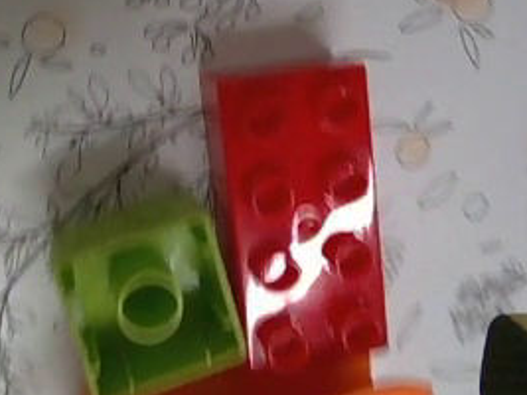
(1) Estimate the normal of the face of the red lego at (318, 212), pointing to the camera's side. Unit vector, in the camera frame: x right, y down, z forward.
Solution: (0.25, 0.24, -0.94)
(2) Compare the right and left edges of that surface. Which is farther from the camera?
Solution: The right edge.
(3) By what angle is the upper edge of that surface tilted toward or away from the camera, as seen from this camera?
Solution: Toward the camera by 15°.
